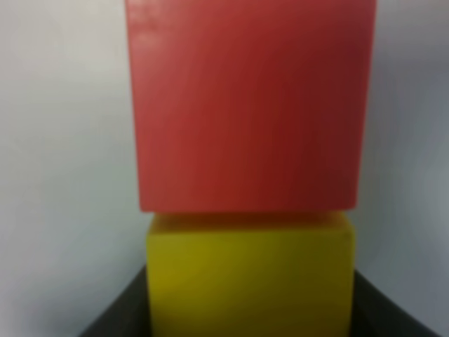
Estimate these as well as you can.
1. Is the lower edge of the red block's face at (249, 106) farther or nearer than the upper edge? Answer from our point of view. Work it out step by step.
Normal (right, down, forward): x=0.03, y=0.28, z=-0.96
Result: farther
